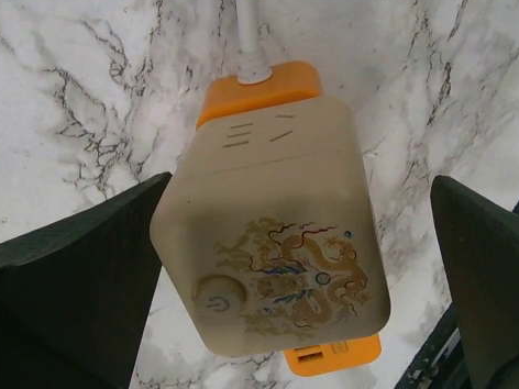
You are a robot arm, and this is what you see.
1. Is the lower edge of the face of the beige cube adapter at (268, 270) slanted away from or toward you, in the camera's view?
away
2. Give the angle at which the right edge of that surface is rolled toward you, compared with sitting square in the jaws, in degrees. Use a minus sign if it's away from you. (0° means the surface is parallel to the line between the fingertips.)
-1
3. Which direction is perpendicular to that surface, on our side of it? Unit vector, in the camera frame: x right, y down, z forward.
x=-0.12, y=0.44, z=-0.89
